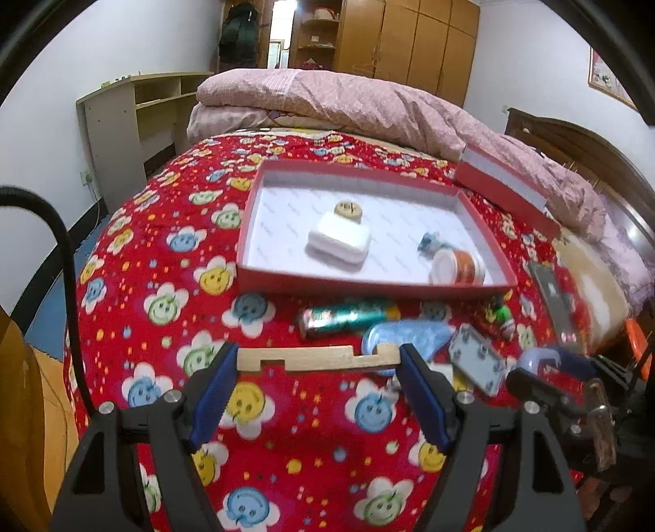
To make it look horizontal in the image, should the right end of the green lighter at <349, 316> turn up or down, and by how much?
Turn it down by 10 degrees

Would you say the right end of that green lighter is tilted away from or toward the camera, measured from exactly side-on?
Away from the camera

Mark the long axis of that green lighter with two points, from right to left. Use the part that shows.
<399, 307> and <298, 325>

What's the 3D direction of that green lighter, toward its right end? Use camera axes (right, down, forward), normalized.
x=0.95, y=-0.11, z=0.28

